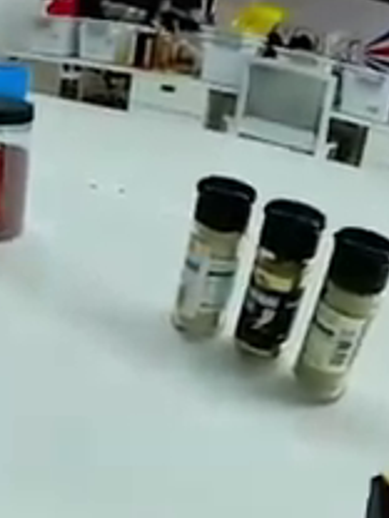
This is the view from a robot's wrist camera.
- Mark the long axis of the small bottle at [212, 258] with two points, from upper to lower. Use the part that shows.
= [232, 178] and [190, 337]
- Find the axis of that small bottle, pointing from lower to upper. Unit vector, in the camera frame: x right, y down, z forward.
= [0.22, -0.90, -0.38]
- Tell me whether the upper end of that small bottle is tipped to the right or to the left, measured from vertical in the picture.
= Right
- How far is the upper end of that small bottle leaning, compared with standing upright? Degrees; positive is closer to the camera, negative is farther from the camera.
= -1
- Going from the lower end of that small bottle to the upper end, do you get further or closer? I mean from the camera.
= Closer
